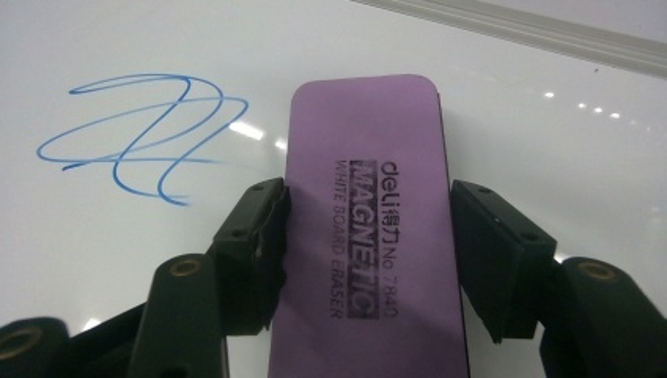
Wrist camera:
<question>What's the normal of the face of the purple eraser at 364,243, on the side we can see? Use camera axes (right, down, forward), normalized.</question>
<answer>[-0.11, -0.31, -0.94]</answer>
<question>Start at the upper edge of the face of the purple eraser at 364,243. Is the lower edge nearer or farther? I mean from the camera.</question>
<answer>Nearer.</answer>
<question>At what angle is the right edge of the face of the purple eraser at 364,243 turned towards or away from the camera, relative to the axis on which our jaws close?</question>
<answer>7 deg towards.</answer>
